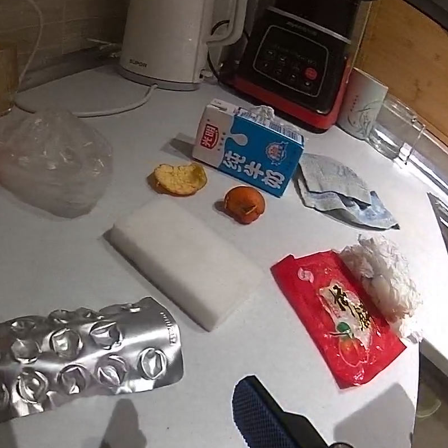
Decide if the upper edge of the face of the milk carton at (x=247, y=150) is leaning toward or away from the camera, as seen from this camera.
Toward
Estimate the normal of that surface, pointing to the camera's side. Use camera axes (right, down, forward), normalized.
[-0.21, 0.51, -0.84]
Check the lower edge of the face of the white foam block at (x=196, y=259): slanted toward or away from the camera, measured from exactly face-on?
Toward
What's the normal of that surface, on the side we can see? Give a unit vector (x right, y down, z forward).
[0.34, -0.71, -0.62]
